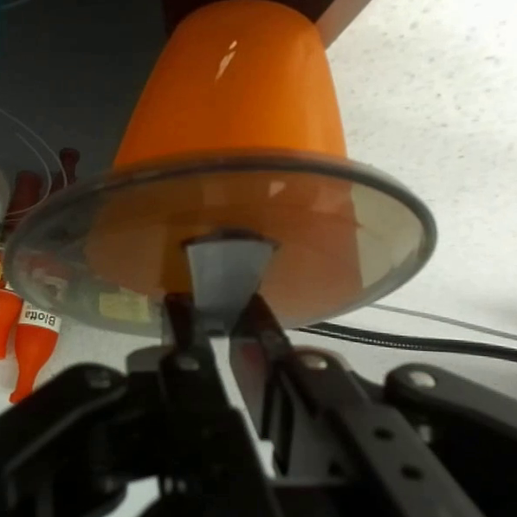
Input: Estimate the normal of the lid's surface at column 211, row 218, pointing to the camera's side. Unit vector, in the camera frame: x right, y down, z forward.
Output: x=0.07, y=0.91, z=-0.40
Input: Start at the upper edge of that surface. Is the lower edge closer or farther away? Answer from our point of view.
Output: farther away
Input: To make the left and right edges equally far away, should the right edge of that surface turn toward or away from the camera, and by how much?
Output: turn it toward the camera by 6°
